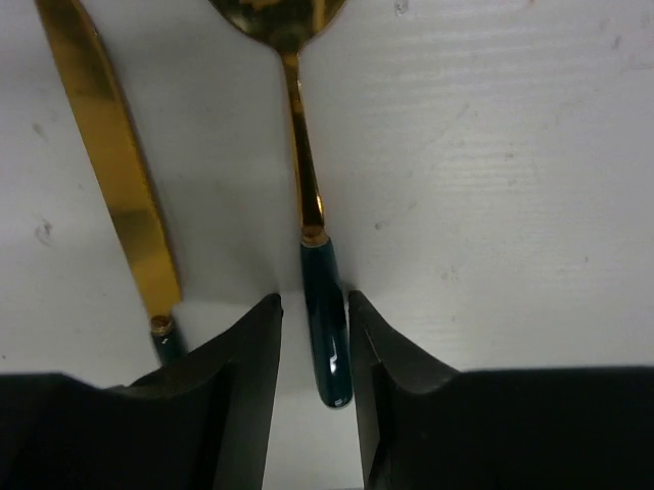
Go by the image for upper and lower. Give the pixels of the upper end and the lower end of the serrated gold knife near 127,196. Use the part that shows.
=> 66,0 and 178,358
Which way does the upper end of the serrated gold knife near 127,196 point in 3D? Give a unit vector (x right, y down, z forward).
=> x=-0.01, y=-0.84, z=-0.54
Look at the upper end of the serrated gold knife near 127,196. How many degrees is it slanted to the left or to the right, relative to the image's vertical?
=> to the left by 17°
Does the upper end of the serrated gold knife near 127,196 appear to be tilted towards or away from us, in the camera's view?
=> towards us
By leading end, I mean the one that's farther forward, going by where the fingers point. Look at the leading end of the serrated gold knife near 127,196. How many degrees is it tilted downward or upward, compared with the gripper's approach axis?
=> upward by 73°
